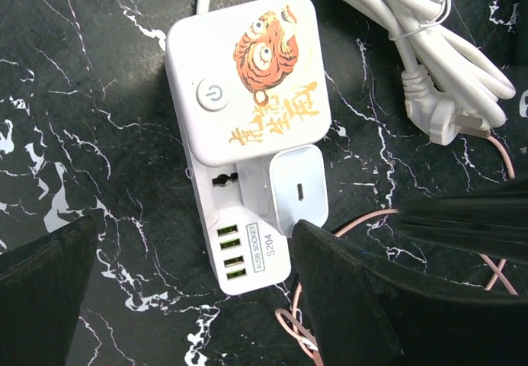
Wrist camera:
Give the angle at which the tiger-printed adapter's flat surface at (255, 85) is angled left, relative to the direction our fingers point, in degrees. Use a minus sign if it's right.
-4
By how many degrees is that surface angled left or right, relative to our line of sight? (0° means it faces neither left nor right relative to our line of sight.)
right by 13°
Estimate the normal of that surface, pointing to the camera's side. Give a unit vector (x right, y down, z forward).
x=0.25, y=0.23, z=-0.94
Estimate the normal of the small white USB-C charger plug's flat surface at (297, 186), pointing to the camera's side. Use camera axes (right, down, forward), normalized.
x=0.39, y=0.24, z=-0.89
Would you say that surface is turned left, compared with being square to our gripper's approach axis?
nope
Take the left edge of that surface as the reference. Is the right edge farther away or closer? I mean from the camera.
farther away
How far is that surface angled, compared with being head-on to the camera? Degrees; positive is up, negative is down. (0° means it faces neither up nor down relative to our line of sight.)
-16
